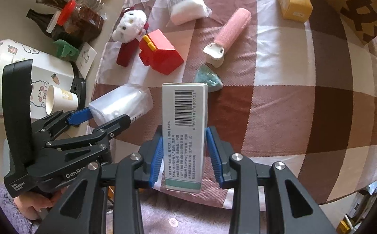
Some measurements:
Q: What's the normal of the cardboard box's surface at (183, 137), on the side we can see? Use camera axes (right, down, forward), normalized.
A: (-0.20, 0.18, -0.96)
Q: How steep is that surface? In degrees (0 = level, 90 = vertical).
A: 12 degrees
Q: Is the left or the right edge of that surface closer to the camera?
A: right
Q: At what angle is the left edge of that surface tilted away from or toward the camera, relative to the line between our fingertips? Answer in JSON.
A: {"direction": "away", "degrees": 13}
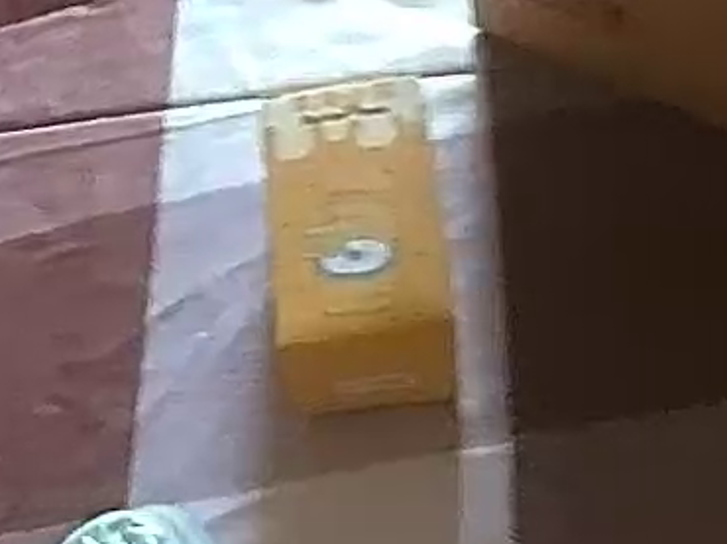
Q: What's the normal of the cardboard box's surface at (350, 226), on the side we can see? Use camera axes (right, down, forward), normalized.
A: (-0.13, -0.50, -0.86)
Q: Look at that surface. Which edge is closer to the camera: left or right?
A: right
